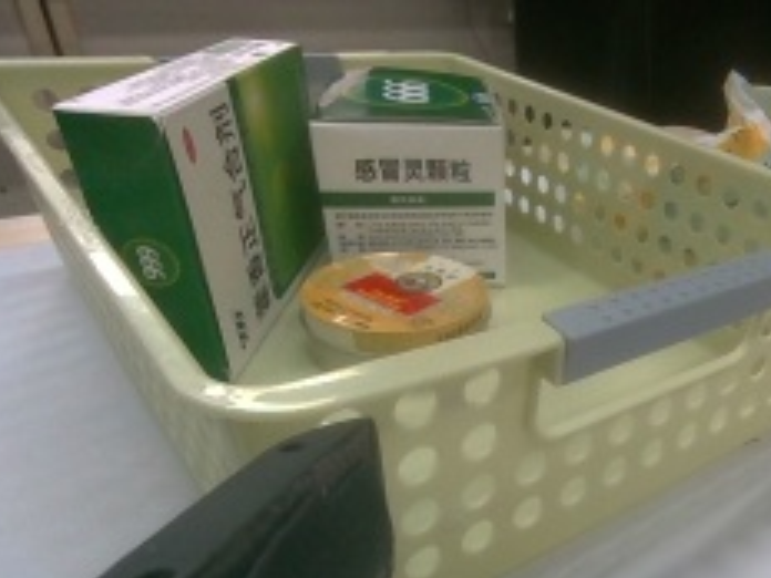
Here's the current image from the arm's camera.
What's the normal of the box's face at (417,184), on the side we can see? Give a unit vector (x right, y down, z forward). (0.00, 0.43, -0.90)
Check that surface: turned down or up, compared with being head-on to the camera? down
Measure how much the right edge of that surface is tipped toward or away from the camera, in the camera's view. 2 degrees away
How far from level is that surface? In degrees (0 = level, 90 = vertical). 88 degrees
